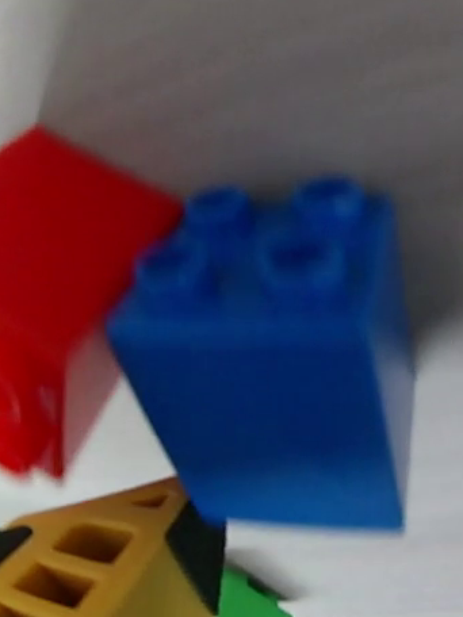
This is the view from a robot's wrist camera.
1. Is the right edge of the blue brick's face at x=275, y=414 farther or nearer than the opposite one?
Nearer.
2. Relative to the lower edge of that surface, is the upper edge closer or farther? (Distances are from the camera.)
Closer.
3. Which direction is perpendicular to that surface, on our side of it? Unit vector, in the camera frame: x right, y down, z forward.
(-0.31, 0.57, -0.76)
